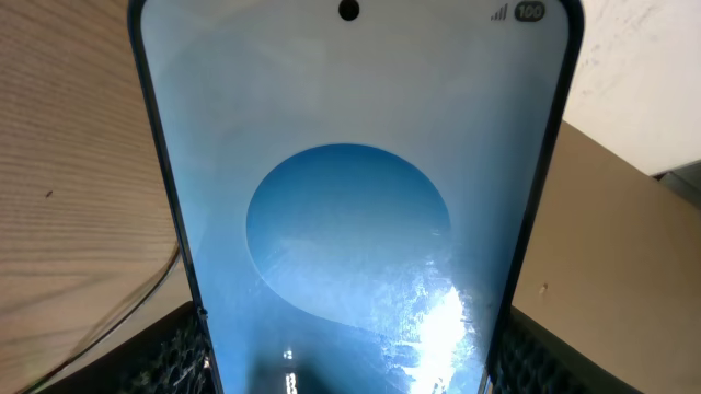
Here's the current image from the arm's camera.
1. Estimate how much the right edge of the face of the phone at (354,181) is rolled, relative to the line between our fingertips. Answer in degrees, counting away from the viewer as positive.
-3
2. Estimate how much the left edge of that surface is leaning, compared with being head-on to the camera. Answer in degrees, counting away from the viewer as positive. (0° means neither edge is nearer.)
3
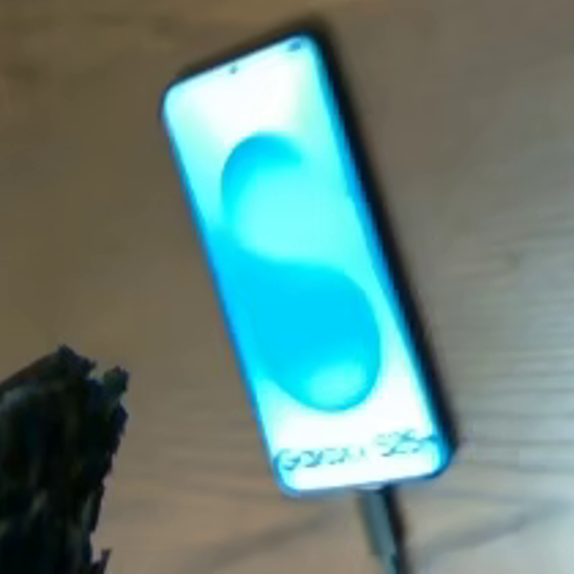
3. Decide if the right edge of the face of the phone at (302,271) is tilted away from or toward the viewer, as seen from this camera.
toward
